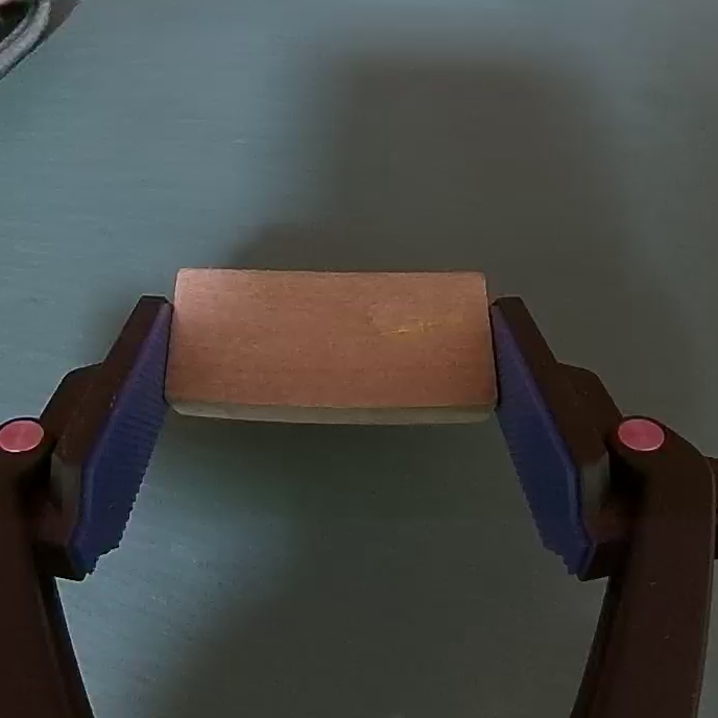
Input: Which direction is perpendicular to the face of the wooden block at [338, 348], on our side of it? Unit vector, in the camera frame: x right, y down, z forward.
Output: x=0.07, y=-0.23, z=-0.97
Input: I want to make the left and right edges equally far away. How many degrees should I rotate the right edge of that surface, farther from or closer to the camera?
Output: Turn it 2° closer to the camera.
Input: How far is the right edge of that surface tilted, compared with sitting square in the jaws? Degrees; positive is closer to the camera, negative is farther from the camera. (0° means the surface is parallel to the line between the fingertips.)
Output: -1
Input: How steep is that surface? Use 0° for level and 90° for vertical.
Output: 10°.
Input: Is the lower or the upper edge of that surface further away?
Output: The upper edge.
